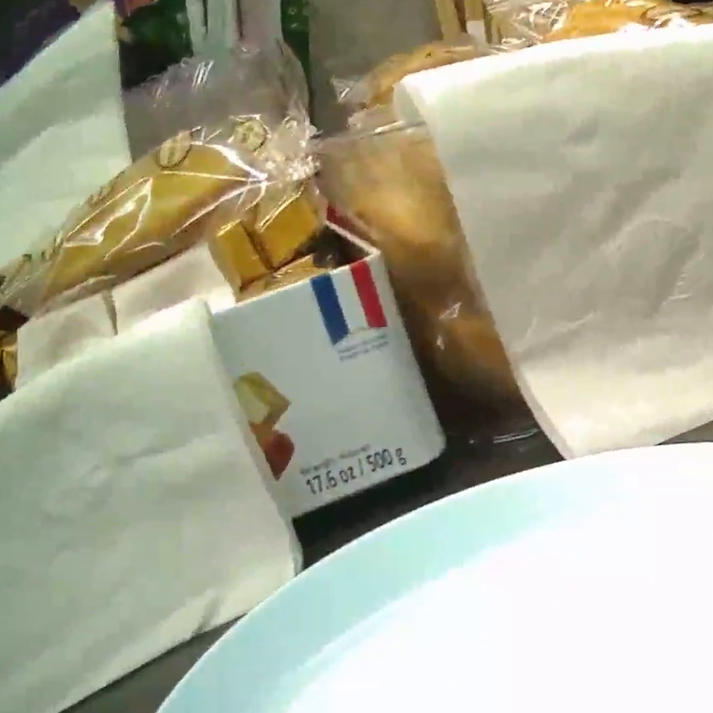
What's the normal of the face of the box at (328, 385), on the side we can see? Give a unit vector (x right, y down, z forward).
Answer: (0.15, 0.18, -0.97)
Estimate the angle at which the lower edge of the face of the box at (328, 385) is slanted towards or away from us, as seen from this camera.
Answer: away by 12°
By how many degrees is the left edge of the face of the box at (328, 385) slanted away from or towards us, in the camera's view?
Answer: towards by 8°
